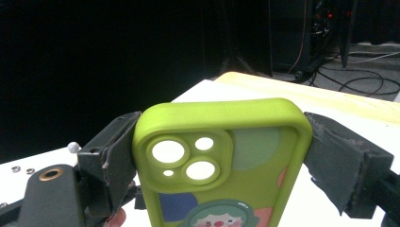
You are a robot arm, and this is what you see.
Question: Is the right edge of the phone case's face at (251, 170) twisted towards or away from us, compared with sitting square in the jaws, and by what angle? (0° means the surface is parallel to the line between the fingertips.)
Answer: 5 deg away

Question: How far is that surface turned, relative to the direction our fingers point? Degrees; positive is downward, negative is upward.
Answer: 11

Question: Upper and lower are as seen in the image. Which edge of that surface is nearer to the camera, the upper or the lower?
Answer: Upper

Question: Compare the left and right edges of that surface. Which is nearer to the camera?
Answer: Left

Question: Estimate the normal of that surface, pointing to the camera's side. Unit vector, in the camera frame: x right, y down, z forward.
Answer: (0.09, 0.48, -0.87)

